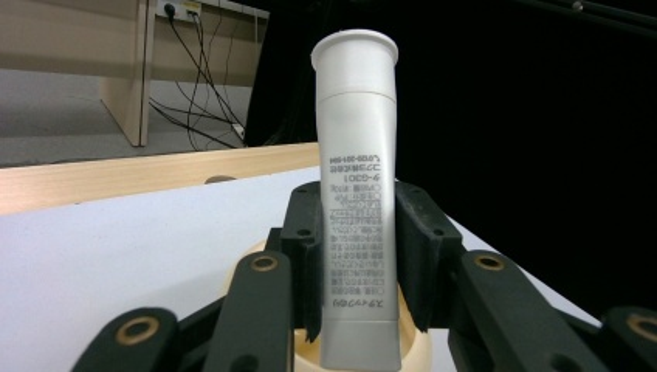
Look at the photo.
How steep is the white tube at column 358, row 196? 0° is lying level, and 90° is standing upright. 46°
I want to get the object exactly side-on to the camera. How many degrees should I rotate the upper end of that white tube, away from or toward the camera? turn it toward the camera by 11°
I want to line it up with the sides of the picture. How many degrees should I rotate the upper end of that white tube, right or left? turn it right by 1°
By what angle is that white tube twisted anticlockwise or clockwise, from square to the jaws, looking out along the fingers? 0°
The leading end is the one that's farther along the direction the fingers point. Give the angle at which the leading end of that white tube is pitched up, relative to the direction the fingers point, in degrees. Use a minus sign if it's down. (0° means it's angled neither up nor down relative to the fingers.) 62
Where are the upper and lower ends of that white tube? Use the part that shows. column 354, row 29 and column 362, row 369
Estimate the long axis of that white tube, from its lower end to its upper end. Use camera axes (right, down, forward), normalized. [-0.01, -0.98, 0.18]
